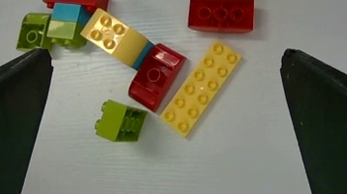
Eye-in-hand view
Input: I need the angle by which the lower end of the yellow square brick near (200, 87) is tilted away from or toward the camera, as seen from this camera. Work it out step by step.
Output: Ends: lower (171, 127); upper (229, 47)
Axis, upper to lower (right, down, forward): (-0.60, 0.80, 0.06)
Result: 0 degrees
